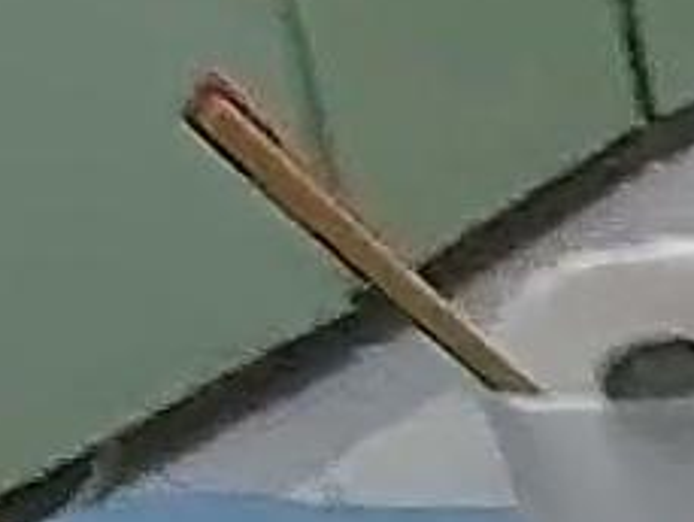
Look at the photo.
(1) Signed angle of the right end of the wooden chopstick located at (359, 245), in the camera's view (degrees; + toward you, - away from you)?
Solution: -24
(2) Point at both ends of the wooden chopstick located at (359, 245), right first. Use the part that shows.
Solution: (529, 402) and (193, 85)
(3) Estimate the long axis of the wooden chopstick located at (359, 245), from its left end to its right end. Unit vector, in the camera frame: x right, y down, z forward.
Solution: [0.68, 0.61, 0.39]
